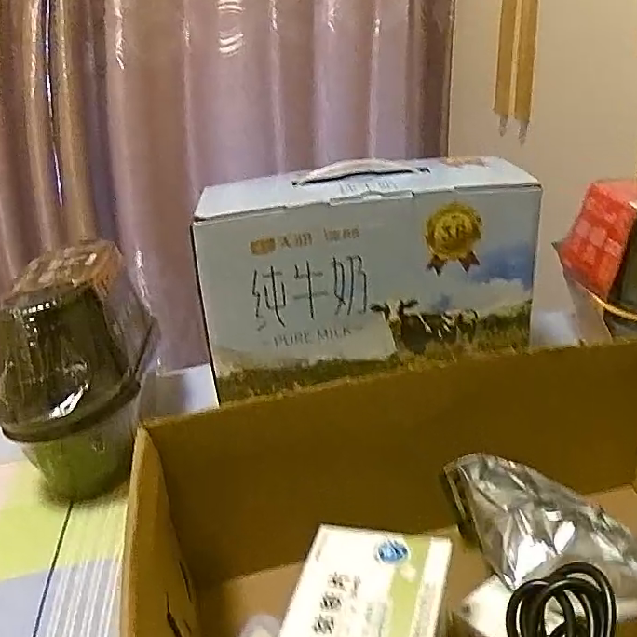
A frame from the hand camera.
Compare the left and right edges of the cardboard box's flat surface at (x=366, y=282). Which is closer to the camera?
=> Left.
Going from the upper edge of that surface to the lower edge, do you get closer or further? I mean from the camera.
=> Further.
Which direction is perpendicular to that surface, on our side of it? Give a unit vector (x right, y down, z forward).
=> (0.10, 0.37, -0.92)
